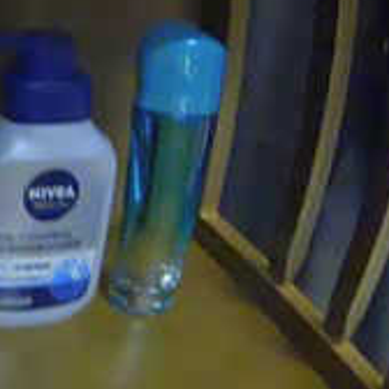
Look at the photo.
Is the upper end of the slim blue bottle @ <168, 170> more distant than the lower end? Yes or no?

no

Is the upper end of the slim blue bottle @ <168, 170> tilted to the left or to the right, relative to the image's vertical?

to the right

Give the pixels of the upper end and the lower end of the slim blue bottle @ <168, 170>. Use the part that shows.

<184, 23> and <136, 316>

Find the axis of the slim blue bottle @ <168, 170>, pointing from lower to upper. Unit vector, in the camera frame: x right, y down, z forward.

[0.18, -0.88, -0.44]

